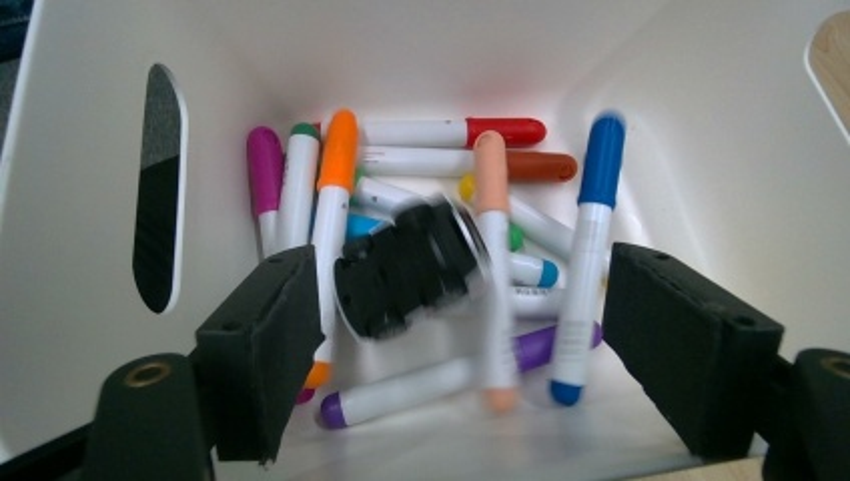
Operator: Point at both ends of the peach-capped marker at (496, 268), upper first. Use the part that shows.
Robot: (491, 131) and (501, 412)
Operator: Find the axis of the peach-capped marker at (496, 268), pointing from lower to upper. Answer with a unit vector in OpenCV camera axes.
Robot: x=0.01, y=-0.97, z=0.24
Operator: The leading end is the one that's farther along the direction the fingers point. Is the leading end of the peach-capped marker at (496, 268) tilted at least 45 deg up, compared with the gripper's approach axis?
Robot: Yep.
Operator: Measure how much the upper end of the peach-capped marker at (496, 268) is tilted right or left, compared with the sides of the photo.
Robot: Left by 2 deg.
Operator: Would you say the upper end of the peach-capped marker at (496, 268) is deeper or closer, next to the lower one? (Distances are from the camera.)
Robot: Deeper.
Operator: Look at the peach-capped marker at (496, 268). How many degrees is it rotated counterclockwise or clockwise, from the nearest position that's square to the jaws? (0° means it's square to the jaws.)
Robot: 0 deg.
